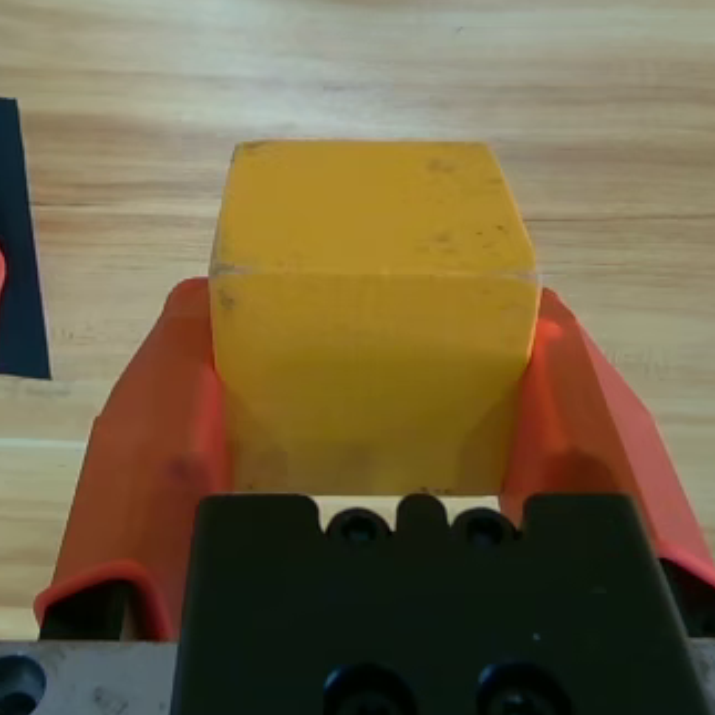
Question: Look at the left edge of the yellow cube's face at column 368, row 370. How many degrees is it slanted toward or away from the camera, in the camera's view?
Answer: 4 degrees toward the camera

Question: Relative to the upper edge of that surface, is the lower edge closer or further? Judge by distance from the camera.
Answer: further

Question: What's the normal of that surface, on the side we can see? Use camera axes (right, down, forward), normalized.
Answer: [0.05, 0.60, -0.80]

